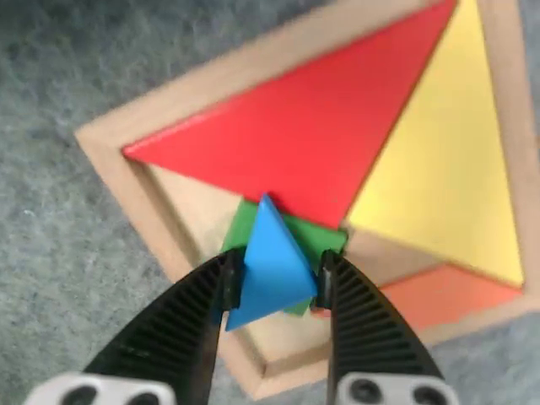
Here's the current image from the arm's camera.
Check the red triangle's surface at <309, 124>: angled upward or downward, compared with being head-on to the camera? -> Down
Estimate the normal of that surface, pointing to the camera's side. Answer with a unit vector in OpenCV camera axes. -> [0.05, 0.42, -0.90]
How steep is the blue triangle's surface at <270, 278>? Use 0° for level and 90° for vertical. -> 15 degrees
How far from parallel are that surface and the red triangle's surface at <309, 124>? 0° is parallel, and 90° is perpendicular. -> 14 degrees
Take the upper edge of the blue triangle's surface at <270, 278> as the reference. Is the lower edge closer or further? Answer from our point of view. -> Further
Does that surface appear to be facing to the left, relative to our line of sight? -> Yep
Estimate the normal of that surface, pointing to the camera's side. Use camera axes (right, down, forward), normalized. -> [-0.15, 0.28, -0.95]
